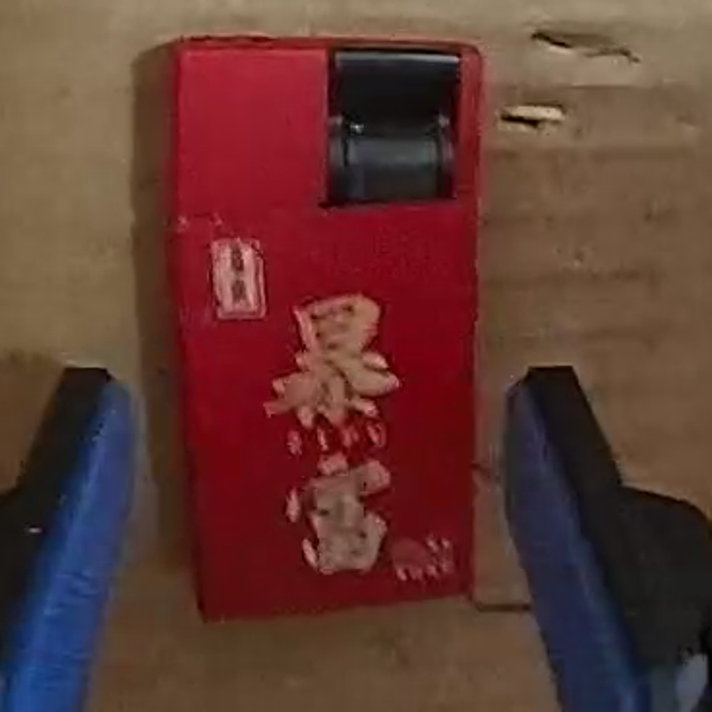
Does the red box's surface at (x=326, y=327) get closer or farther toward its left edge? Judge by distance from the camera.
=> closer
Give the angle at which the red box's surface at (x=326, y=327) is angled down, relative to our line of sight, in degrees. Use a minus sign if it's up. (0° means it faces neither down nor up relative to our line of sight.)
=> 20
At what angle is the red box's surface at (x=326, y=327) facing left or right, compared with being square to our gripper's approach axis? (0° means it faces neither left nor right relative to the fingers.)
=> right by 8 degrees
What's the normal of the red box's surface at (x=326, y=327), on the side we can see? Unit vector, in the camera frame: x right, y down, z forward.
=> x=0.19, y=0.36, z=-0.91
